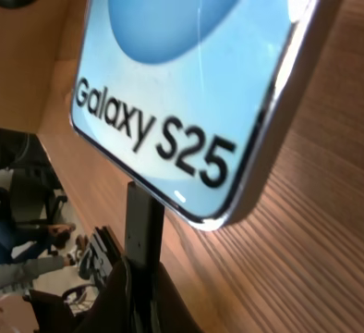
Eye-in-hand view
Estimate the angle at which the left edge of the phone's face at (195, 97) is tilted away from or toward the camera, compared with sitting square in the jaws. 50 deg away from the camera
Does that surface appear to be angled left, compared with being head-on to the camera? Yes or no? yes
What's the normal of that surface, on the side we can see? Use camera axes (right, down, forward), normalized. [-0.67, 0.00, -0.74]
